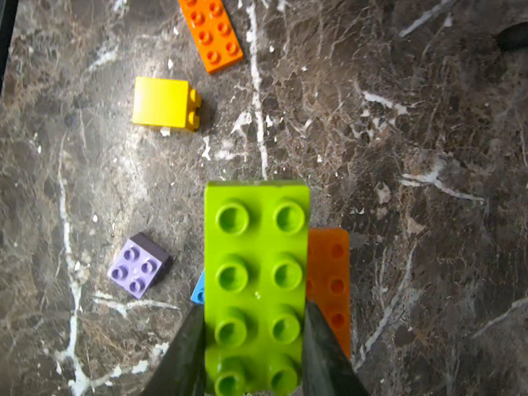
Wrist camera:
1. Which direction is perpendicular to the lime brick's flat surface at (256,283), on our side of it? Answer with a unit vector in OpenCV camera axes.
x=0.15, y=0.19, z=-0.97
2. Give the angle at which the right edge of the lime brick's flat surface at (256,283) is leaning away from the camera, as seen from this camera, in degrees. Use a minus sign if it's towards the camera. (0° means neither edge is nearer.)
8
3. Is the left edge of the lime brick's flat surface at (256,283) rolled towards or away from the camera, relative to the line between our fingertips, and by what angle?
Towards the camera by 6 degrees.
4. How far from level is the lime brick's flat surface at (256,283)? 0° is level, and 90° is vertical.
7 degrees.
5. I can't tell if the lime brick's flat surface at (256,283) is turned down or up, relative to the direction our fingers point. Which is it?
Up.
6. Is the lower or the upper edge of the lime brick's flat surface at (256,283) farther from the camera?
The lower edge.
